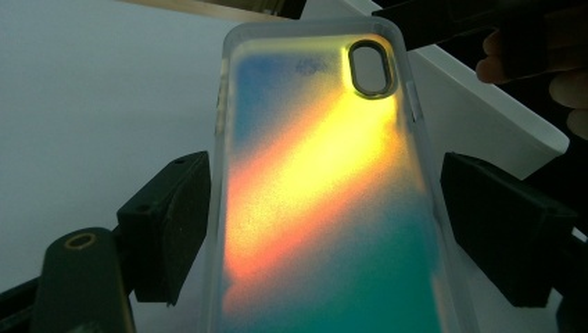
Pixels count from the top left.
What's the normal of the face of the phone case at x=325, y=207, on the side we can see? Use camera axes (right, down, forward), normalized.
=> x=-0.02, y=-0.46, z=-0.89
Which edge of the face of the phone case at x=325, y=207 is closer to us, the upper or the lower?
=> The lower edge.
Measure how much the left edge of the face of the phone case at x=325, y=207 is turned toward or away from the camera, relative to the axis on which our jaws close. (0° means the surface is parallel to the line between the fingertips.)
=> 2 degrees away from the camera.
